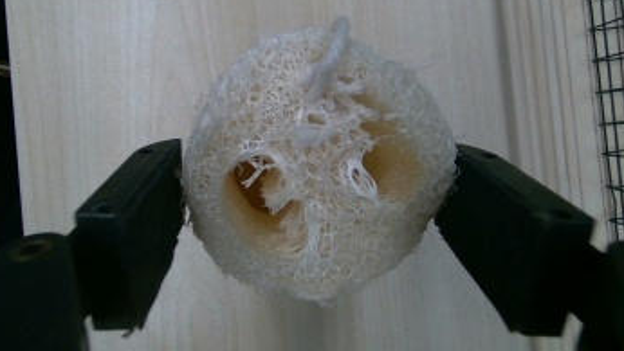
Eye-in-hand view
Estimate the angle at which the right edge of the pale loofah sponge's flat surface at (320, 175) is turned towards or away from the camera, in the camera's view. 10 degrees away
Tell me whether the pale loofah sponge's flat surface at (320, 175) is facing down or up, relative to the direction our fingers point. Up
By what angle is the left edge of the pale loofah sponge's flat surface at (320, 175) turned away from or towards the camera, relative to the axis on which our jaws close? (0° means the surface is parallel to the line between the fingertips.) 2 degrees towards
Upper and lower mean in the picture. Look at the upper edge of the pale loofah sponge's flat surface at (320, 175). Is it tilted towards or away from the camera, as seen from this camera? Towards
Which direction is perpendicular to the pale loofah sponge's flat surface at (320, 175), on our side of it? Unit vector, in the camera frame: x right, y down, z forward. (0.15, 0.22, -0.96)
